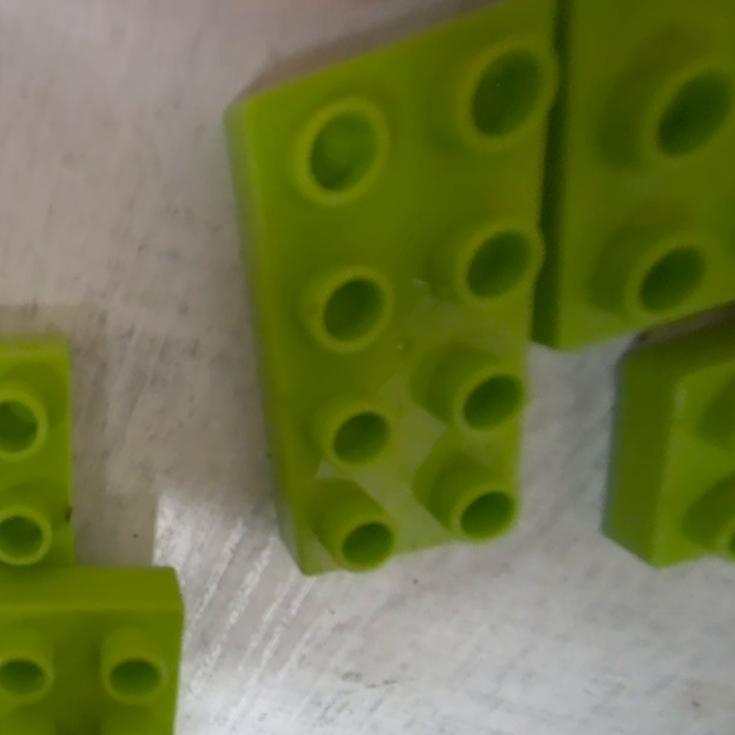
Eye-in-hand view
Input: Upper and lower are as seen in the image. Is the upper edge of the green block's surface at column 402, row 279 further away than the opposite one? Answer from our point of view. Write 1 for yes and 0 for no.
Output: 0
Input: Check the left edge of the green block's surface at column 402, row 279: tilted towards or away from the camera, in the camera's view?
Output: towards
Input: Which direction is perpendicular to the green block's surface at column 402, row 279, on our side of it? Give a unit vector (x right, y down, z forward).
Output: (0.49, 0.25, -0.84)
